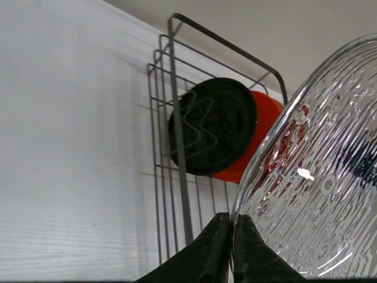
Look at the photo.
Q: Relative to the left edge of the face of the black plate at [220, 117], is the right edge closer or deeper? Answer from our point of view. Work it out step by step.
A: Normal (right, down, forward): [-0.50, -0.33, -0.80]
Result: Closer.
